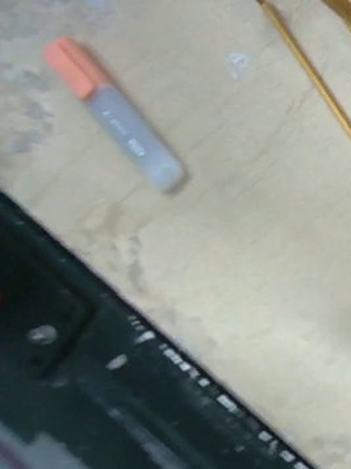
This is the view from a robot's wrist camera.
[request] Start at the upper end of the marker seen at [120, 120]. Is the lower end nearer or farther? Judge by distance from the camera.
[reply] Nearer.
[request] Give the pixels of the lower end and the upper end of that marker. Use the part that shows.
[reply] [176, 186] and [53, 42]
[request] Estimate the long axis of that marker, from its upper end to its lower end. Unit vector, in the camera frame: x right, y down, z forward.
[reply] (0.51, 0.75, -0.42)
